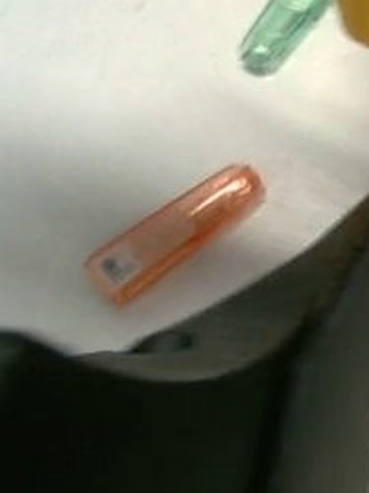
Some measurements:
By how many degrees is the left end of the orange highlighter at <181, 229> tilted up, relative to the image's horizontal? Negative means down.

-34

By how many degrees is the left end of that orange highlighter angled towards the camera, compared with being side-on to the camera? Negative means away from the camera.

5

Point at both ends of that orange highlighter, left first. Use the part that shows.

<96, 286> and <259, 176>

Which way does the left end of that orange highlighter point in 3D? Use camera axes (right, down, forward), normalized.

x=-0.81, y=0.58, z=-0.08

